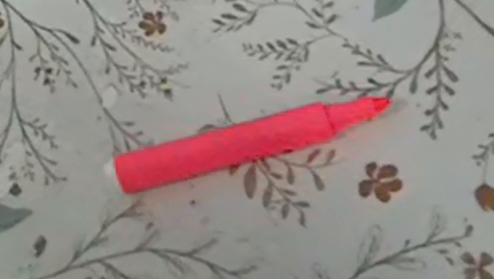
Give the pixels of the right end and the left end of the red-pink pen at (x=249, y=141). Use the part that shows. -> (x=390, y=103) and (x=116, y=177)
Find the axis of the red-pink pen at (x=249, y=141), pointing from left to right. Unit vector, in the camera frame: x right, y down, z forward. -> [0.96, -0.28, -0.03]
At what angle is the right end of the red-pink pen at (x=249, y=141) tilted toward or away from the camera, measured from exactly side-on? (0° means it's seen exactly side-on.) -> Toward by 2°.
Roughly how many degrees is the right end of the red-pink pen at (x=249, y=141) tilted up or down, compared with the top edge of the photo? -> Up by 15°.
